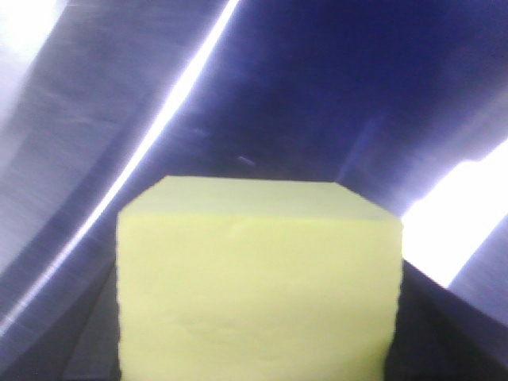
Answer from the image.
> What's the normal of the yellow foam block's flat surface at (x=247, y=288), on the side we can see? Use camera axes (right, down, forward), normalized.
(0.03, 0.05, -1.00)
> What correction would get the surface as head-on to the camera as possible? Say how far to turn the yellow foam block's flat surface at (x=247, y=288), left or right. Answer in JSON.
{"turn": "left", "degrees": 1}
